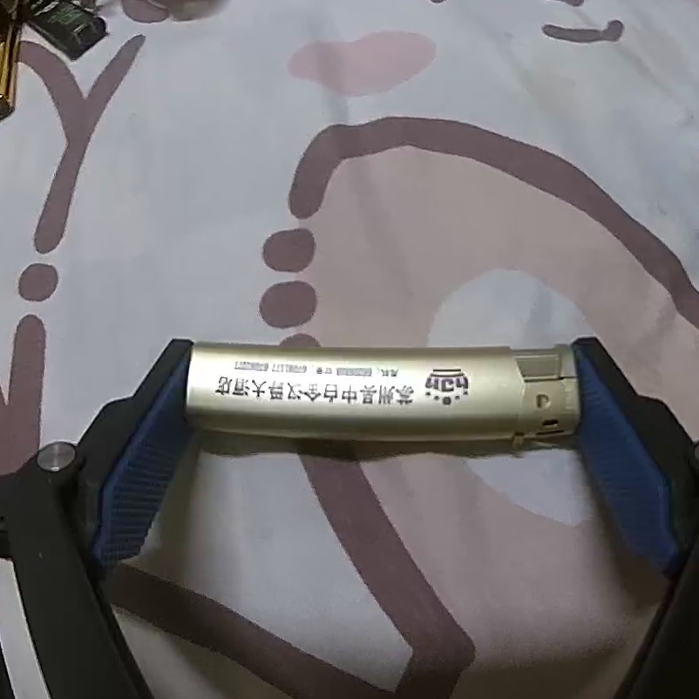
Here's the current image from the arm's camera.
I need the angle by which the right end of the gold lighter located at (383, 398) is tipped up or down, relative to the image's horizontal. down by 2°
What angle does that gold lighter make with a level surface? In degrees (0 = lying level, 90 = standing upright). 0°
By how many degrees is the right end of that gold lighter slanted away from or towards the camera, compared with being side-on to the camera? towards by 3°
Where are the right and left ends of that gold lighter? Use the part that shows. (581, 395) and (186, 383)
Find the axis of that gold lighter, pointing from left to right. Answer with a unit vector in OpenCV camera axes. [0.99, 0.04, -0.11]
